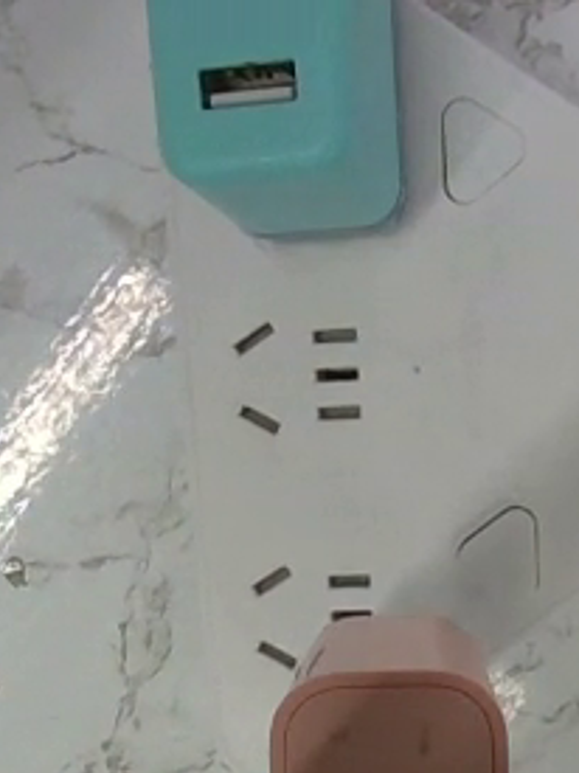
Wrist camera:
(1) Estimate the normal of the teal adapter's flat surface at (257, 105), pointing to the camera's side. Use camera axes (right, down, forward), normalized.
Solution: [-0.23, -0.01, -0.97]
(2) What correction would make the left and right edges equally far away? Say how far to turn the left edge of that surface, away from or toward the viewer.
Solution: turn it 15° toward the viewer
